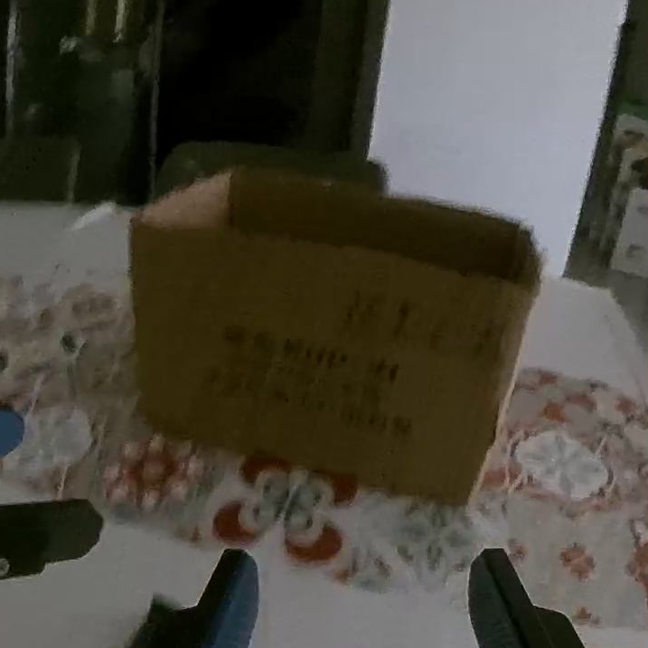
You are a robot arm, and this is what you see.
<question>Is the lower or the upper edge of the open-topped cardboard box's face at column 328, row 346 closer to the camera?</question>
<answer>the upper edge</answer>
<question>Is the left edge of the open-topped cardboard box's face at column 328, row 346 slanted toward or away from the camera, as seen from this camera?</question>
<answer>away from the camera</answer>
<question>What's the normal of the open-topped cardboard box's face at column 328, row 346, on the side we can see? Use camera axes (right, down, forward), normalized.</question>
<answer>(-0.30, 0.42, -0.86)</answer>
